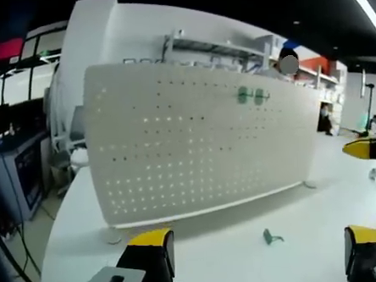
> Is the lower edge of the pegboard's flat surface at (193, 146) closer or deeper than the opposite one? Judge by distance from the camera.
Deeper.
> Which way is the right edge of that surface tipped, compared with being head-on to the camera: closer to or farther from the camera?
Farther from the camera.
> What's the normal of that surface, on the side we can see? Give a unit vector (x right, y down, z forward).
x=0.27, y=0.24, z=-0.93
